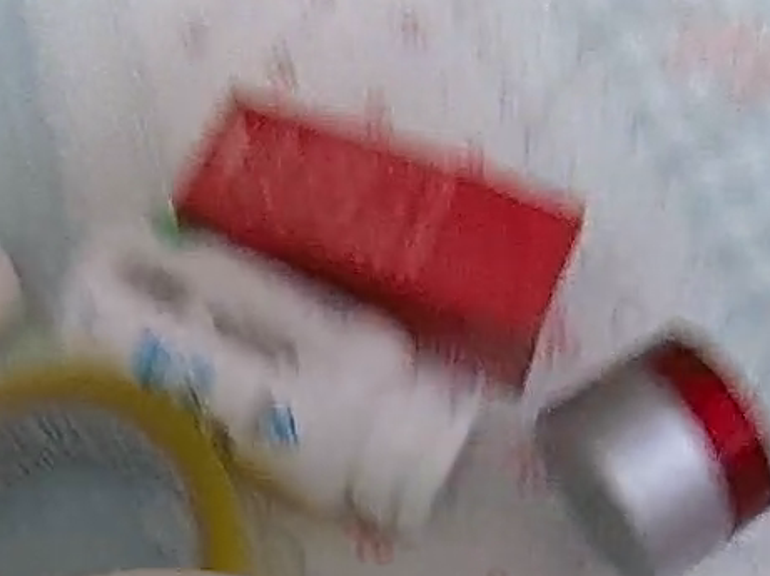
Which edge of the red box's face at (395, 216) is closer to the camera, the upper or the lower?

The lower edge.

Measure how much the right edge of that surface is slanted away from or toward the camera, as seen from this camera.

4° away from the camera.

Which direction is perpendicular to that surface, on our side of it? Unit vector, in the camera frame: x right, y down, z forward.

(0.06, -0.53, -0.85)

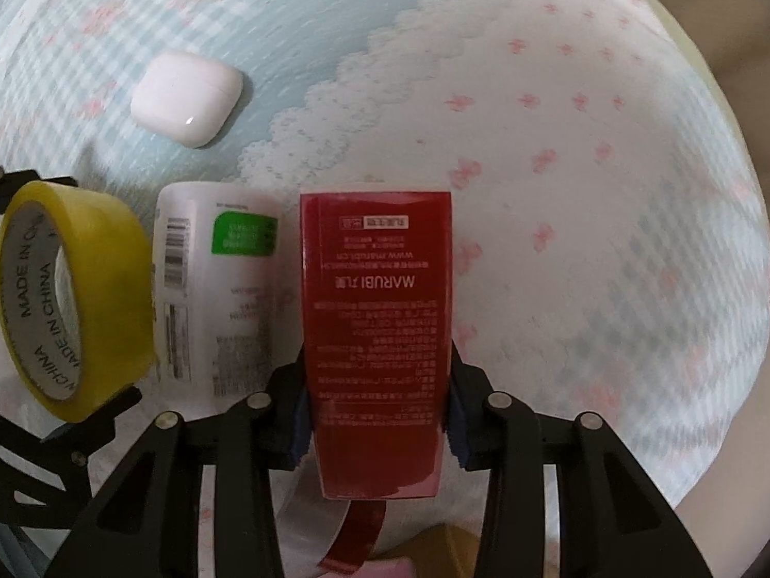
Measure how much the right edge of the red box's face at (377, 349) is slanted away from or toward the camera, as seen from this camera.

0°.

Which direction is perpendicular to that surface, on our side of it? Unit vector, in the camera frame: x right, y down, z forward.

(0.02, 0.14, -0.99)

